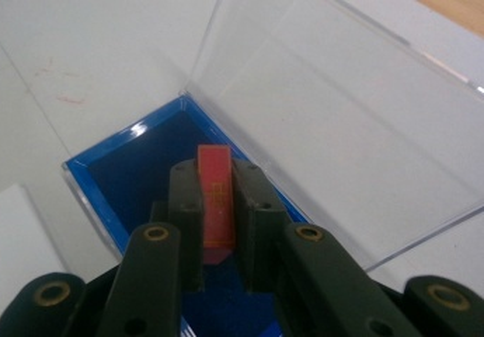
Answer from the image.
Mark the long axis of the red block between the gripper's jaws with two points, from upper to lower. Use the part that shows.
214,144 and 221,263
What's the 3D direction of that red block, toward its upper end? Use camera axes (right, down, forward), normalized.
x=-0.10, y=-0.85, z=0.52
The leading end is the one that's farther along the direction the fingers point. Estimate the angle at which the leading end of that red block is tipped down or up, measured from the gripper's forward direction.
up by 40 degrees
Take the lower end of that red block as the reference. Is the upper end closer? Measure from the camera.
no
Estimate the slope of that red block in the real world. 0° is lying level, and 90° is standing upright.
5 degrees
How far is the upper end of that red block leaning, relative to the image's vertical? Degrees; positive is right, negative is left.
-4
